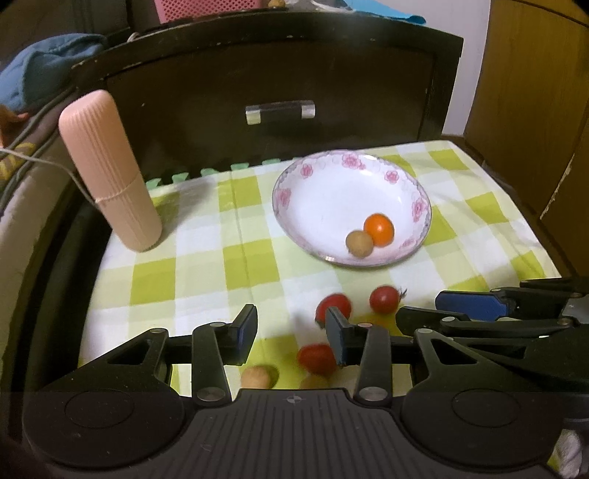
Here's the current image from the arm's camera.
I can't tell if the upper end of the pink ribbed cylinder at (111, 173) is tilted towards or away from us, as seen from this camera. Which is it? towards
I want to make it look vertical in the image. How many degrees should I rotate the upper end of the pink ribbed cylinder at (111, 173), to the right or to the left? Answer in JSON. {"turn": "right", "degrees": 25}
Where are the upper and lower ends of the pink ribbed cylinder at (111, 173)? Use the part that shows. (80, 98) and (151, 246)
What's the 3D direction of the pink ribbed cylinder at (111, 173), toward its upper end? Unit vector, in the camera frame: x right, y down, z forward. x=0.00, y=-0.64, z=-0.77
